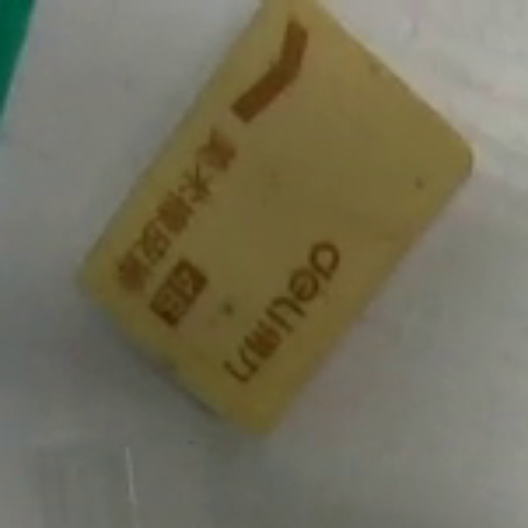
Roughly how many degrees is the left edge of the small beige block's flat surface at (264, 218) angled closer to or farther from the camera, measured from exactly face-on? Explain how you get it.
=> Normal (right, down, forward): [-0.14, 0.00, -0.99]
Result: Farther by 8°
